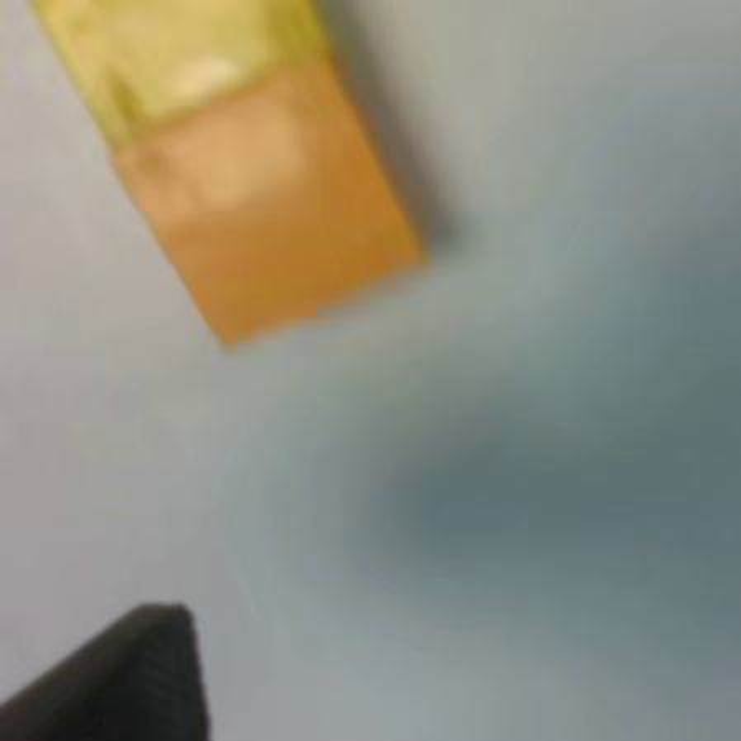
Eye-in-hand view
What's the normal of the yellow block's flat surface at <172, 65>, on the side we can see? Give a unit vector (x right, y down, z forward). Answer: x=-0.03, y=0.30, z=-0.95
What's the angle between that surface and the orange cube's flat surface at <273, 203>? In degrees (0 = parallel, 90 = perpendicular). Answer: 1°
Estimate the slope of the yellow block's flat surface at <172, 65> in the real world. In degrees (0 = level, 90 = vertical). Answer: 6°
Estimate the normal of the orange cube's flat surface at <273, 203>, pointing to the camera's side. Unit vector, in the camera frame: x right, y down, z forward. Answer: x=0.00, y=0.30, z=-0.95
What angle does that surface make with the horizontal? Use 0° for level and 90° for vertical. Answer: 5°
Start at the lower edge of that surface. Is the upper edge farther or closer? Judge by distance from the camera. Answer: closer
